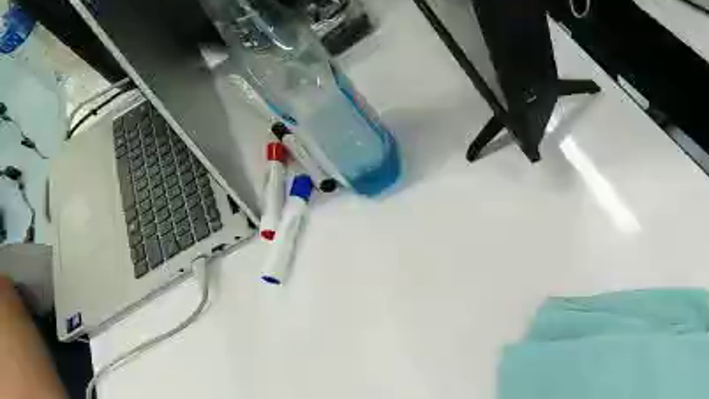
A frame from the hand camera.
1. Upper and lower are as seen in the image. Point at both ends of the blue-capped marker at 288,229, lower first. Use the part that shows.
271,284 and 306,175
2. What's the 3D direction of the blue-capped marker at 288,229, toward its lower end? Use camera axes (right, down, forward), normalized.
x=-0.26, y=0.82, z=-0.50
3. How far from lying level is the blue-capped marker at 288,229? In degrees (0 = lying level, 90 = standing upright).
1°
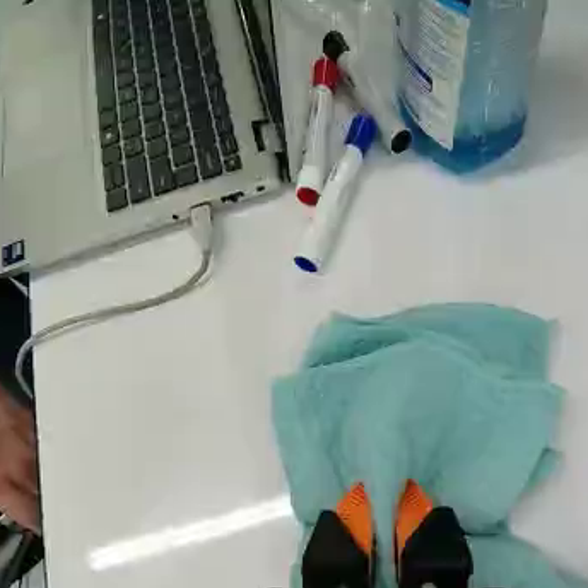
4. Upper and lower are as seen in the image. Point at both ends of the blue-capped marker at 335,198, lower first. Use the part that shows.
305,270 and 370,115
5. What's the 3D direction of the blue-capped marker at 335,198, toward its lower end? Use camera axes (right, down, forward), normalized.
x=-0.38, y=0.84, z=-0.38
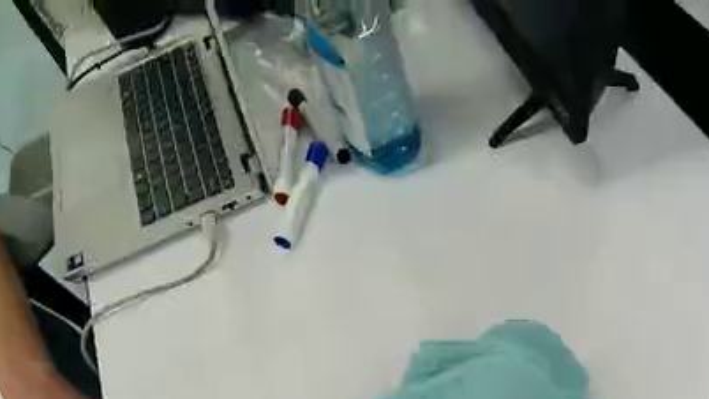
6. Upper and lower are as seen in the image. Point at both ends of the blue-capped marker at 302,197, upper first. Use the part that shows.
322,142 and 283,248
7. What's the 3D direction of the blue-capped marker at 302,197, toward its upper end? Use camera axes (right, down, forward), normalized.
x=0.30, y=-0.73, z=0.61
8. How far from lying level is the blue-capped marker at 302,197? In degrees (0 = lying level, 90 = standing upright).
3°
